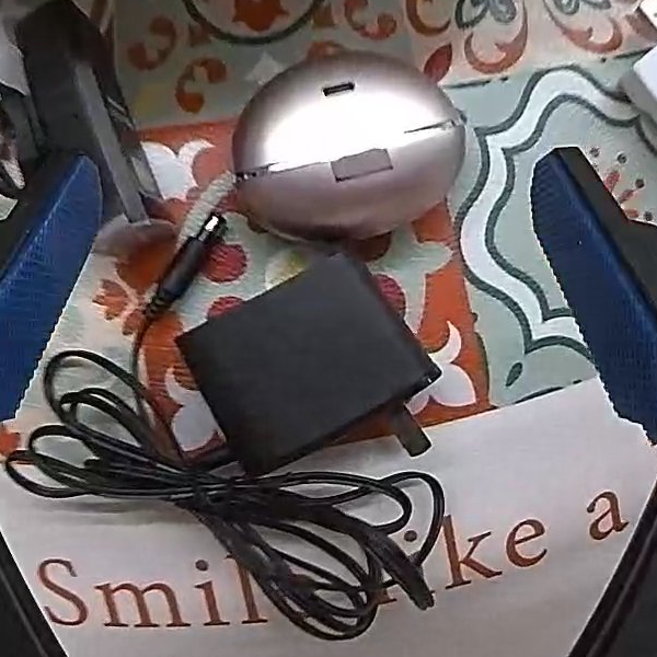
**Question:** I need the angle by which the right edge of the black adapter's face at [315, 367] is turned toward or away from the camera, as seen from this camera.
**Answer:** 0 degrees.

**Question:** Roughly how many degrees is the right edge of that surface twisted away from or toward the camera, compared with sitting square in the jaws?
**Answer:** Toward the camera by 1 degree.

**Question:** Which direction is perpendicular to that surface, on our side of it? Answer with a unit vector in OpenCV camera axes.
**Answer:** x=0.01, y=-0.04, z=-1.00

